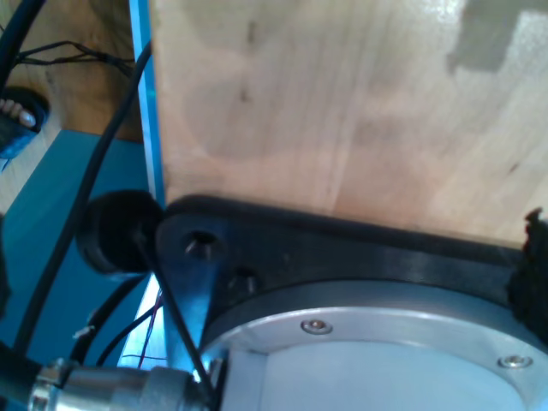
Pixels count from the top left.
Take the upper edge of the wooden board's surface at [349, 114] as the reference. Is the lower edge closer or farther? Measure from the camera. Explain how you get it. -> Normal (right, down, forward): [-0.13, 0.70, -0.70]
Result: farther
